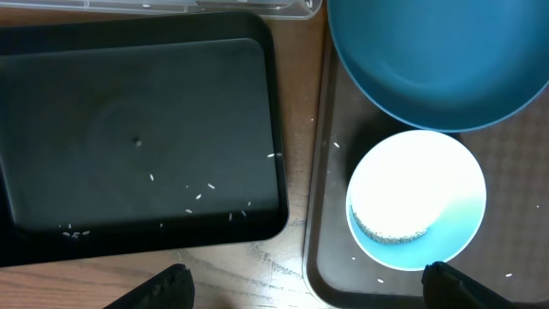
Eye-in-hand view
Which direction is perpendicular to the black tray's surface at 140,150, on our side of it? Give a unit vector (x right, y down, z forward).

[-0.05, 0.09, -0.99]

